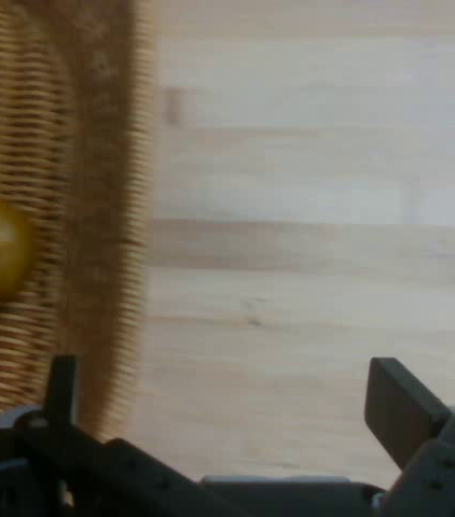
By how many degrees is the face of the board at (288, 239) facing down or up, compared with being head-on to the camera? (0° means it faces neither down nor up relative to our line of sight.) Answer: 12° up
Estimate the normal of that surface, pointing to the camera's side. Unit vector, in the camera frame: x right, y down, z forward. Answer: (0.05, -0.18, -0.98)
